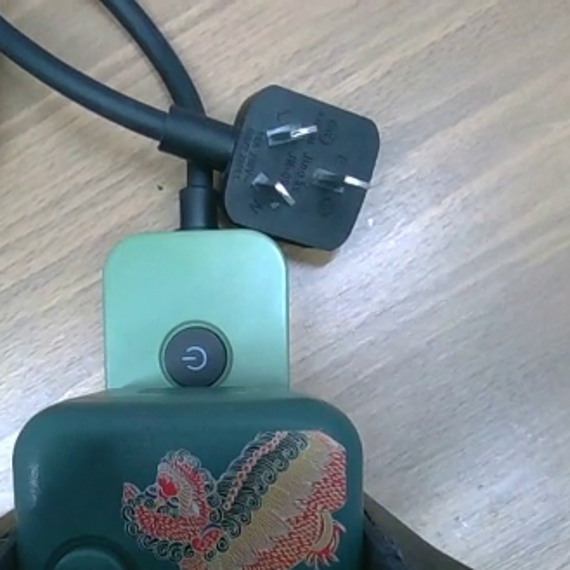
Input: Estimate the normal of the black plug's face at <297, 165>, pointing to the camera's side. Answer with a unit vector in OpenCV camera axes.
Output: x=0.28, y=0.14, z=-0.95
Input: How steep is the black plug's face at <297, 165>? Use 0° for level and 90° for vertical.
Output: 21°.
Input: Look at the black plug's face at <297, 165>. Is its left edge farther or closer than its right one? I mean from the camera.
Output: Closer.
